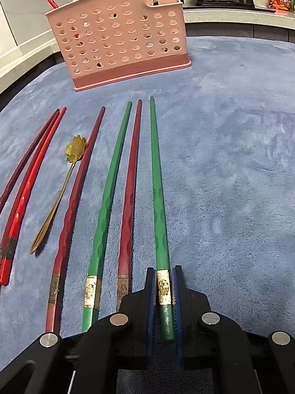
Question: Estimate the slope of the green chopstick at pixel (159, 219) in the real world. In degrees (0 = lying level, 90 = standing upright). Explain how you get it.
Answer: Ends: upper (152, 96); lower (168, 342)
Axis, lower to upper (right, down, forward): [-0.02, -0.77, 0.64]
Up: [-0.22, -0.60, -0.77]
Result: 1 degree

